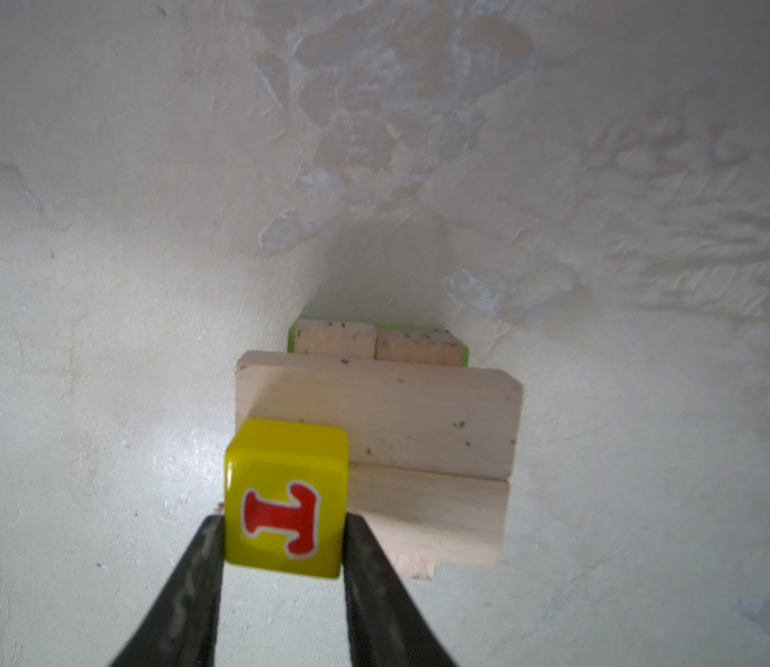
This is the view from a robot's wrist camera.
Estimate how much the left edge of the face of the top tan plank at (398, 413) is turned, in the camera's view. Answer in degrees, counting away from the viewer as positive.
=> -7
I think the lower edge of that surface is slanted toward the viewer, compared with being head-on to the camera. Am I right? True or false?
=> False.
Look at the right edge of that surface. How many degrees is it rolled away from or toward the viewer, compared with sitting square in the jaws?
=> Toward the viewer by 10°.
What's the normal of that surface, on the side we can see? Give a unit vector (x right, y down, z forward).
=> [0.10, 0.17, -0.98]
